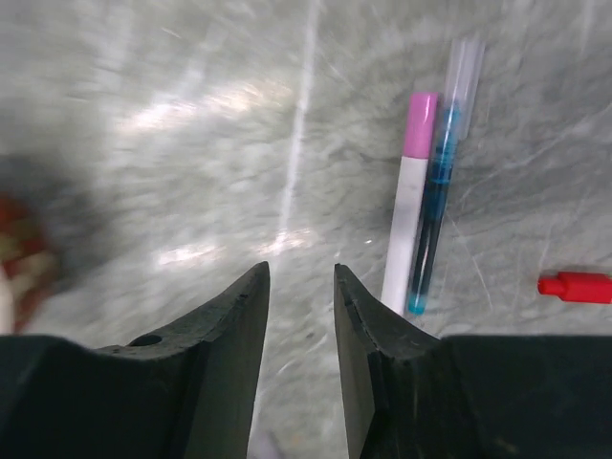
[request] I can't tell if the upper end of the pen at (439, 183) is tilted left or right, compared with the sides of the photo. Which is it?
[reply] right
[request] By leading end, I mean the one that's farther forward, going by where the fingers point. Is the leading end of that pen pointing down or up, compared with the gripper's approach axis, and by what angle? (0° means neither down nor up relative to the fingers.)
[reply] up by 59 deg
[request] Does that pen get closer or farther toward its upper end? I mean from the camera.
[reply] closer
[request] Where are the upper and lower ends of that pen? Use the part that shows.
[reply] (471, 37) and (411, 313)
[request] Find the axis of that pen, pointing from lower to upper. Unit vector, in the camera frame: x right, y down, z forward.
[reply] [0.10, -0.94, -0.33]
